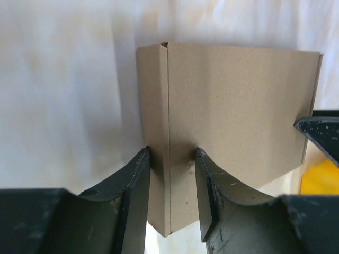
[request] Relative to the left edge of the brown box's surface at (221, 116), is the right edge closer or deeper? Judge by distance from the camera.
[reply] deeper
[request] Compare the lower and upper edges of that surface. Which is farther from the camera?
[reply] lower
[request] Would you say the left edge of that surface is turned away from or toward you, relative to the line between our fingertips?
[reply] toward
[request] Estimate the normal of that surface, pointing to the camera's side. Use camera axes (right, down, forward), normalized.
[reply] x=0.55, y=0.22, z=-0.81
